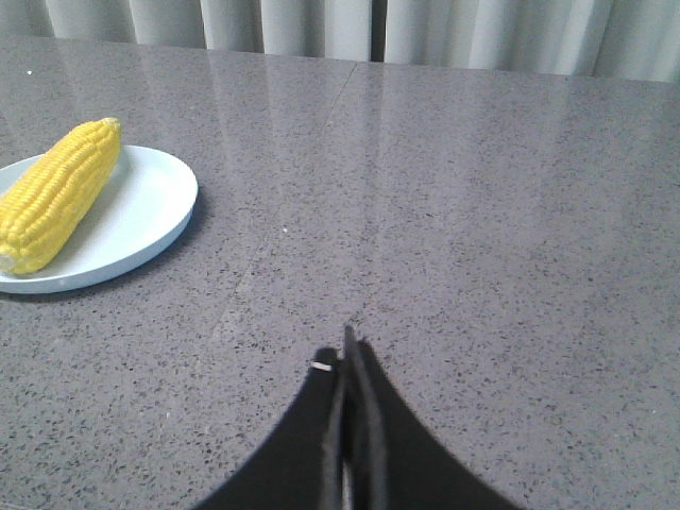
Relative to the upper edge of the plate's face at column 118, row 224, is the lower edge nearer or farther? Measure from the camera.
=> nearer
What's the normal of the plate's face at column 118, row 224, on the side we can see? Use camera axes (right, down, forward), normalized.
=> [-0.03, -0.78, -0.62]
